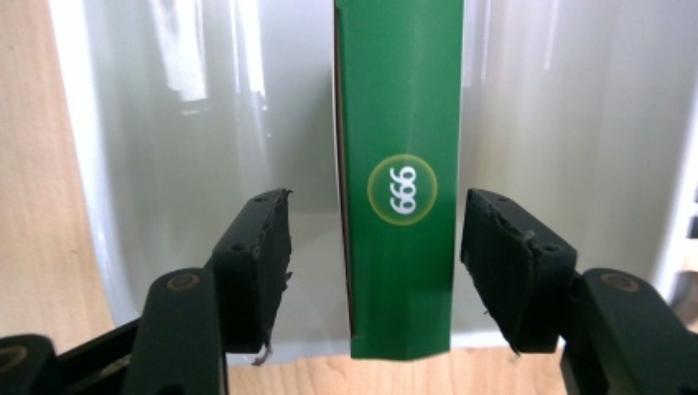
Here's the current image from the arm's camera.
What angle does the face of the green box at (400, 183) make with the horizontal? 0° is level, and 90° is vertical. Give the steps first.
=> Normal (right, down, forward): [0.00, 0.20, -0.98]
Up: [0.06, 0.24, -0.97]
Result: 4 degrees.
